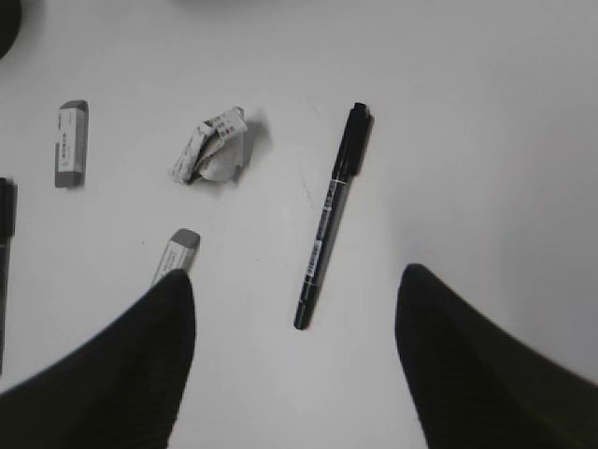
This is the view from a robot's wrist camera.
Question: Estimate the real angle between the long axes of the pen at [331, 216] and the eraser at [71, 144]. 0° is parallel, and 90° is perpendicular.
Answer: 16 degrees

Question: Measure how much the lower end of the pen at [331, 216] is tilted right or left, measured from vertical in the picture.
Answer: 16 degrees left

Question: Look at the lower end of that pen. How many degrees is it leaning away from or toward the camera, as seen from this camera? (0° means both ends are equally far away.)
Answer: 2 degrees toward

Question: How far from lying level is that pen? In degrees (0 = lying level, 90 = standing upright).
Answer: 1 degree

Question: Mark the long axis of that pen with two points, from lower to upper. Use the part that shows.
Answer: [299, 329] and [363, 104]

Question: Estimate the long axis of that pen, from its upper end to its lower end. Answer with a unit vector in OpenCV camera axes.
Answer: x=-0.28, y=0.96, z=0.00

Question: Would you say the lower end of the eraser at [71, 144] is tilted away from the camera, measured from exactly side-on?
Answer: no

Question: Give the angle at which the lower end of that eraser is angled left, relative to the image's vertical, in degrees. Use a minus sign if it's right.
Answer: 4

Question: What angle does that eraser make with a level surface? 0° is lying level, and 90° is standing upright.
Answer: 1 degree

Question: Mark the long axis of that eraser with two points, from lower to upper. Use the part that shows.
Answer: [68, 188] and [74, 98]

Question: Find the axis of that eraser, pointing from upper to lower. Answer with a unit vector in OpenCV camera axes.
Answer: x=-0.01, y=1.00, z=-0.08

